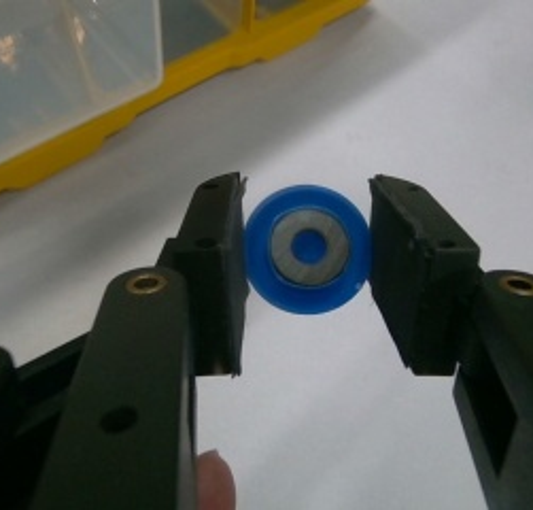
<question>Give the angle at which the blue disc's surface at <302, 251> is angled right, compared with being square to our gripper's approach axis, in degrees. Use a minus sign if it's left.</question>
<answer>2</answer>
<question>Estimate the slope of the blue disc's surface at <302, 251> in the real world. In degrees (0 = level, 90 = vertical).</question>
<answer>32°</answer>
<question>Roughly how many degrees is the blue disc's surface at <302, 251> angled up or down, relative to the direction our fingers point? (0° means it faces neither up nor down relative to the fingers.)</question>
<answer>13° up</answer>
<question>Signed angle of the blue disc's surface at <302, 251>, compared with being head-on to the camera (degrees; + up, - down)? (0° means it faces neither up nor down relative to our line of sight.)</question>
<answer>-4</answer>
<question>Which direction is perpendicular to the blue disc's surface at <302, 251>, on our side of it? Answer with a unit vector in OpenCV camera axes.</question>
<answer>[0.00, 0.07, -1.00]</answer>
